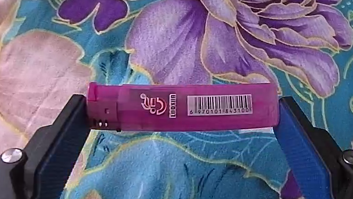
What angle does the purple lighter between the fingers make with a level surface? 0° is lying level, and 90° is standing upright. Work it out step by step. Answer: Ends: right 278,103; left 86,108
Axis, left to right (right, down, forward): [1.00, -0.02, 0.02]
Up: [0.01, -0.38, -0.93]
Result: 0 degrees.
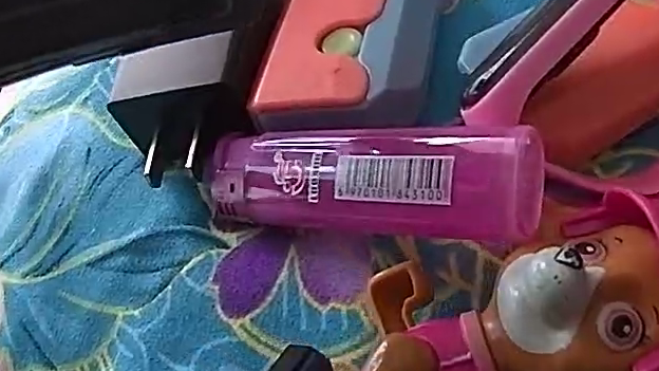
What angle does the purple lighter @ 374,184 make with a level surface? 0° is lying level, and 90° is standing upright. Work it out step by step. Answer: Ends: left 206,178; right 543,189
Axis, right to left (right, down, forward): [-0.77, -0.03, 0.64]
Up: [-0.30, -0.53, -0.79]
Result: 15 degrees.
